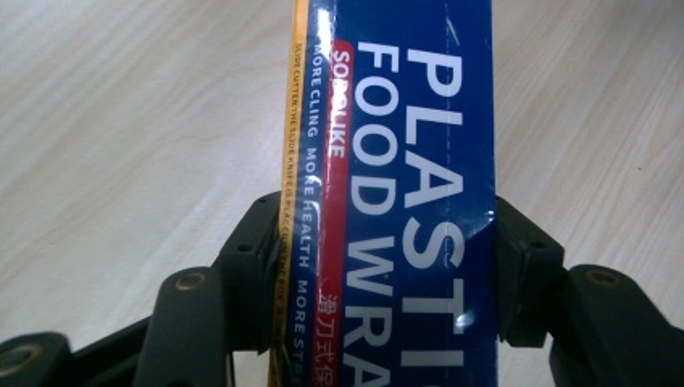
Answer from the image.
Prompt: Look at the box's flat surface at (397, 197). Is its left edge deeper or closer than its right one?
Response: Closer

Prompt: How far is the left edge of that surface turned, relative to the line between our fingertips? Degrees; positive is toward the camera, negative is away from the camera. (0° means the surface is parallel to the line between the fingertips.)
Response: 7

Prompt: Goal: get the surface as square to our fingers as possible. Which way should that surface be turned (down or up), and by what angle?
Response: Turn it 25° down

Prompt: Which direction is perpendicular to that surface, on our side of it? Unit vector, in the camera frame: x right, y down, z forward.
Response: [0.12, -0.14, -0.98]

